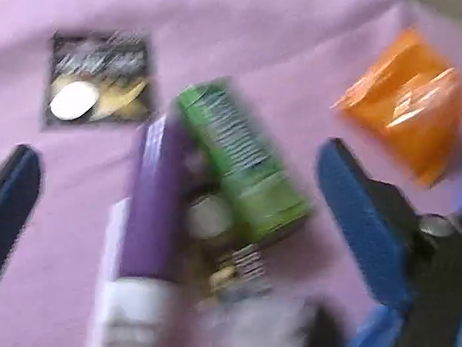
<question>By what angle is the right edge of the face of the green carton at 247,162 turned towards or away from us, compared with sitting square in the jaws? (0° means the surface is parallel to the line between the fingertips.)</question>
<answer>2 deg towards</answer>
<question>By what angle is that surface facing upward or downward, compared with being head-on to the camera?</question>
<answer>33 deg up</answer>
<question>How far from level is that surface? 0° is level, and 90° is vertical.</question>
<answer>4 deg</answer>
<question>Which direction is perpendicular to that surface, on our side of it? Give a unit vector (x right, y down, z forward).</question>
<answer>[0.07, -0.51, -0.86]</answer>
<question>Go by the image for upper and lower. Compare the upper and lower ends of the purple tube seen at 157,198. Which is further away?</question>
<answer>upper</answer>
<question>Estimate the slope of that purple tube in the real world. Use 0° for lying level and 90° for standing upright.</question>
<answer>3 deg</answer>
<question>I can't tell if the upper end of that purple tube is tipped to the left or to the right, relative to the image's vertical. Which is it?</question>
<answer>right</answer>
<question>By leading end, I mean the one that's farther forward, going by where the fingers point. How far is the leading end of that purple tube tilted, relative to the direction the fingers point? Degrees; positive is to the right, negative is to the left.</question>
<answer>8</answer>
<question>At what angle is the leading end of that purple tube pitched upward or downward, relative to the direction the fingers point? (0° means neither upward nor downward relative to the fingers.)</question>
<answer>24 deg up</answer>
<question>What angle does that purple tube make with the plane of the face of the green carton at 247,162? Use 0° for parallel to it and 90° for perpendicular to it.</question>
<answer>2 deg</answer>
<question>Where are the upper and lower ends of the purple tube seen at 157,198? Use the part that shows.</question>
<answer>172,114 and 142,282</answer>
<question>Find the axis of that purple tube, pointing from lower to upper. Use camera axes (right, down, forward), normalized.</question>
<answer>[0.04, -0.84, 0.54]</answer>
